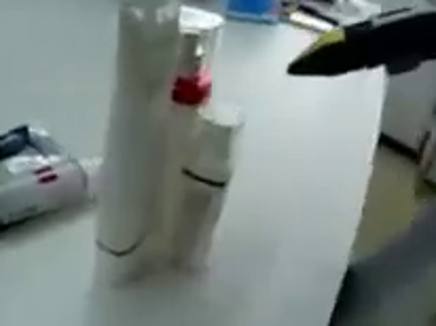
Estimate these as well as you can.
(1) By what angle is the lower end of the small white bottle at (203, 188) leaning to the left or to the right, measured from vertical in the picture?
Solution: left by 15°
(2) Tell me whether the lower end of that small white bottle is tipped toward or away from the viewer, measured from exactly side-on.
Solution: away
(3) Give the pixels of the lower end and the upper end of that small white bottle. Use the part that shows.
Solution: (179, 267) and (223, 107)
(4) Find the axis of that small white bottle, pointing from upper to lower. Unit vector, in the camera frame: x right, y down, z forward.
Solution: [-0.23, 0.85, 0.47]
